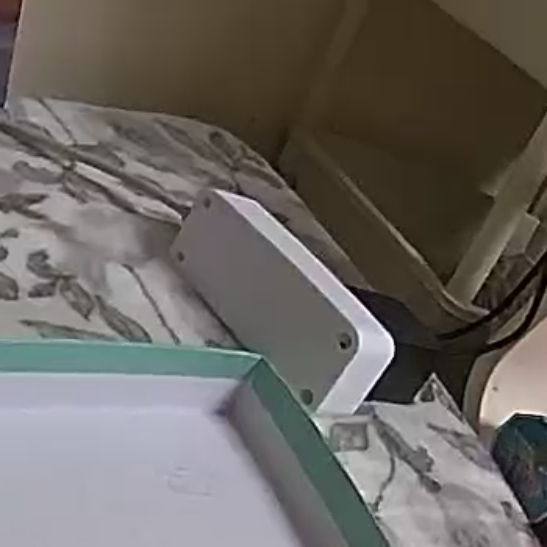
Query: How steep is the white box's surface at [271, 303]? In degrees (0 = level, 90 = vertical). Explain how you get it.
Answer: Normal (right, down, forward): (-0.63, -0.12, -0.77)
Up: (0.44, -0.79, -0.42)
Result: 82°
